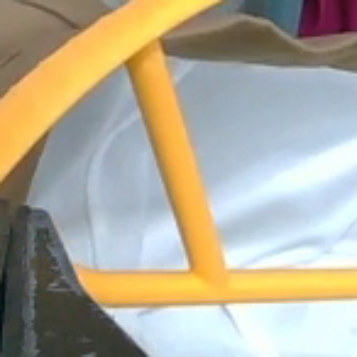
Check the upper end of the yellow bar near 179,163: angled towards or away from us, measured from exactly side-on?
towards

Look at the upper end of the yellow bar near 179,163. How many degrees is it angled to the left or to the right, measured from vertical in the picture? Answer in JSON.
{"direction": "left", "degrees": 18}

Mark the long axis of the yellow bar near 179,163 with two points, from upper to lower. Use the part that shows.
140,46 and 218,281

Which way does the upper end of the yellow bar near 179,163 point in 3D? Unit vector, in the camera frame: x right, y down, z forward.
[-0.26, -0.79, -0.55]

